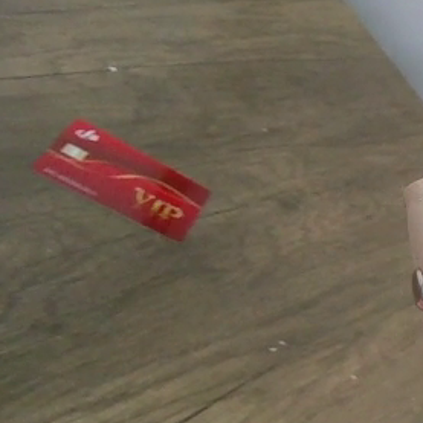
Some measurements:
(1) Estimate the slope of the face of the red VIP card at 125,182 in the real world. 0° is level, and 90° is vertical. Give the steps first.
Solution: Normal (right, down, forward): (0.33, -0.60, -0.73)
Up: (0.33, -0.60, -0.73)
Result: 0°.
